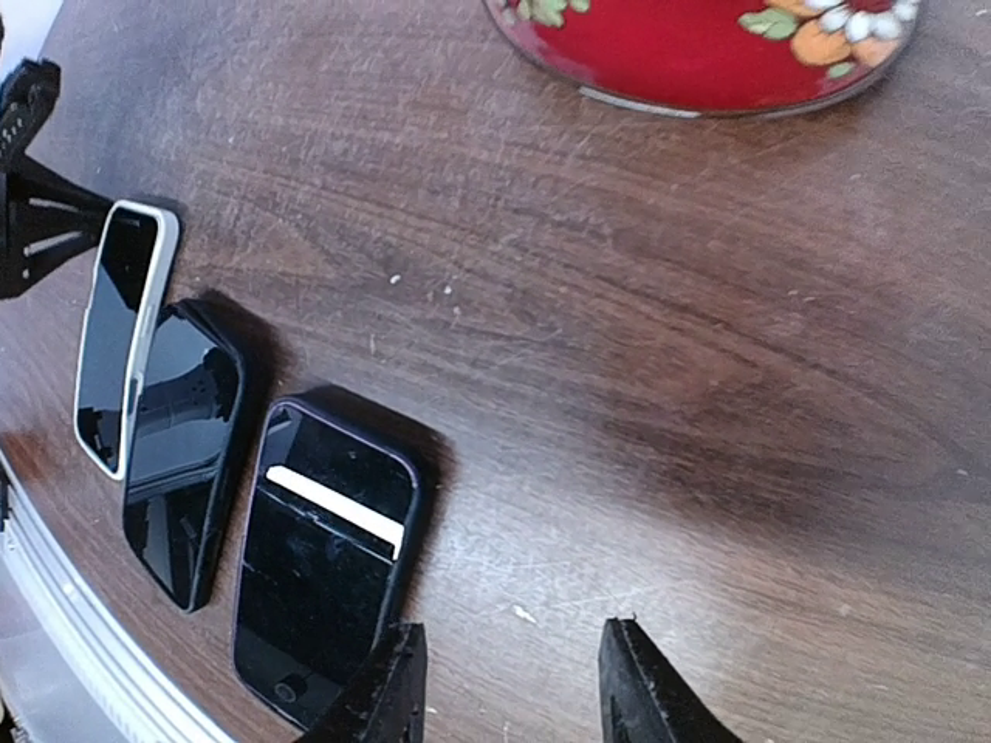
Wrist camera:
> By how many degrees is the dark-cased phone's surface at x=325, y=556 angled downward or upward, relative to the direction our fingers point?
25° up.
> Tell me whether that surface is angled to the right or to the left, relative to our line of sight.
Left.
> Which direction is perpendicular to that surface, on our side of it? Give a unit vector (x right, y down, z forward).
[-0.33, -0.01, -0.94]
